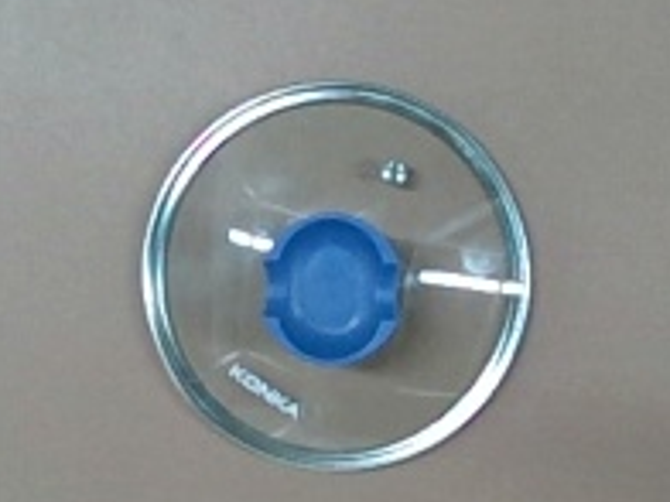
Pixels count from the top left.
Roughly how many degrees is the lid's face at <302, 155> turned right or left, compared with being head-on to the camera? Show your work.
Normal (right, down, forward): [-0.05, 0.04, -1.00]
Result: left by 4°

